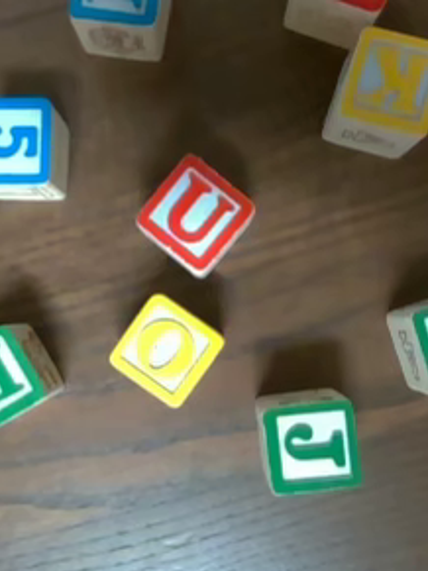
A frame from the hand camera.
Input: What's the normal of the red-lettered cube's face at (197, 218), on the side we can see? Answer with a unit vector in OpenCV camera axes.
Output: [0.01, -0.06, -1.00]
